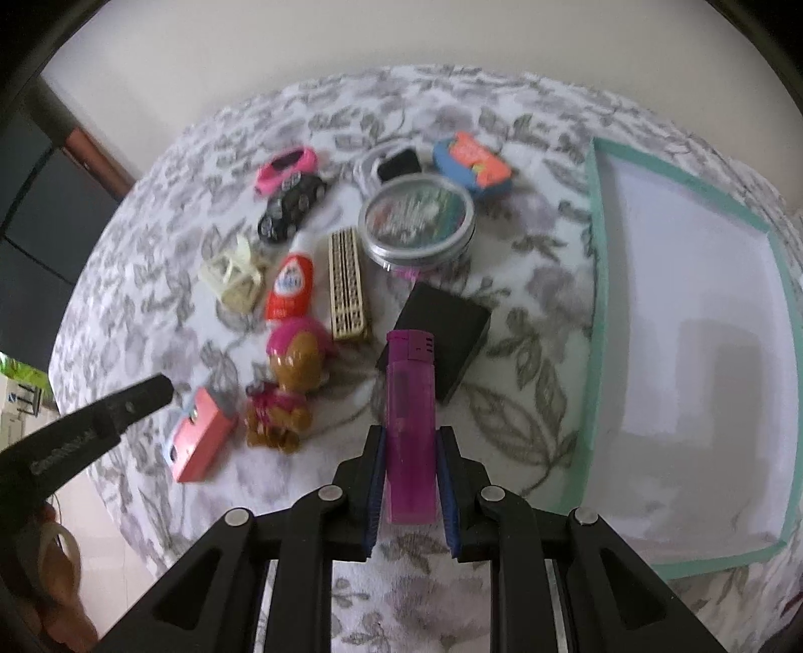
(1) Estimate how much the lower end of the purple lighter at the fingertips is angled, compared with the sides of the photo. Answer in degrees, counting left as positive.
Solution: 0
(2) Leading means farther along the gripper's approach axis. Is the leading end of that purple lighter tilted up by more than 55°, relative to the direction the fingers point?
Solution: yes
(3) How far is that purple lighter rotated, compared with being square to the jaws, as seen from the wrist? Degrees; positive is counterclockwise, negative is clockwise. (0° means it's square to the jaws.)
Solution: 0
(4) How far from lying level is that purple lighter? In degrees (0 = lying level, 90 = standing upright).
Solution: 11°
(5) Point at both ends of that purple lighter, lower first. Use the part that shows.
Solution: <411, 523> and <412, 330>
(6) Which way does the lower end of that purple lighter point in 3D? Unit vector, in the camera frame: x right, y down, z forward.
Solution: (-0.01, 0.98, -0.20)
